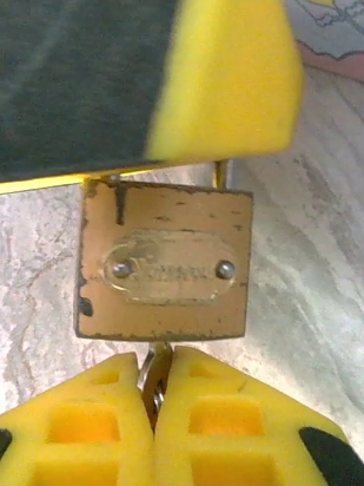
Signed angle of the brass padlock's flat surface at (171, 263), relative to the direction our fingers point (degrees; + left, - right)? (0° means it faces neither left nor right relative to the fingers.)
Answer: -17
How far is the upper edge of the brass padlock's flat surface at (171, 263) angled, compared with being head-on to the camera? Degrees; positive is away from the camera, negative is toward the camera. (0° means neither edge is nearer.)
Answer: -6
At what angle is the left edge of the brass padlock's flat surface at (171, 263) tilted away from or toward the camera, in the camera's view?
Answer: toward by 17°
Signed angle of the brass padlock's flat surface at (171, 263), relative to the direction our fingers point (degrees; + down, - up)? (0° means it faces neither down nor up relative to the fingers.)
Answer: -26
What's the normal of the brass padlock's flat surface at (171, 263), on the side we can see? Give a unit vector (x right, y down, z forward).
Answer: x=0.32, y=0.06, z=-0.95
